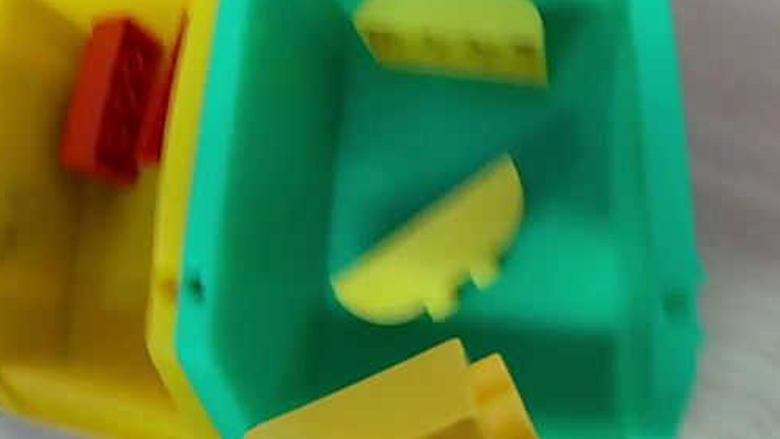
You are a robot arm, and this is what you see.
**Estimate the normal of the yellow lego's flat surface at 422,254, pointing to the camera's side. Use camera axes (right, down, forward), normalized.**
(-0.25, -0.19, -0.95)

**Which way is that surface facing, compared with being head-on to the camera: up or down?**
Up

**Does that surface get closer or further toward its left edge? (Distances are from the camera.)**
Further

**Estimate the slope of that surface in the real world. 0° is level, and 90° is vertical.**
2 deg

